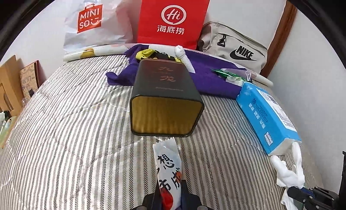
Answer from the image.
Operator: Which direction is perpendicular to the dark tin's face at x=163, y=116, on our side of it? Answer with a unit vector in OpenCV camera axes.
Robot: x=0.11, y=0.63, z=-0.77
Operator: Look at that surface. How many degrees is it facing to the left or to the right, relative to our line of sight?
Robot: 5° right
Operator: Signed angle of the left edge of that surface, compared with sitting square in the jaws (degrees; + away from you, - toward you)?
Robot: -6
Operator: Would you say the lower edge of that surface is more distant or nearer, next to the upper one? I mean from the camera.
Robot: more distant
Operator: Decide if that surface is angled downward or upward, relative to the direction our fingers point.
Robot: down
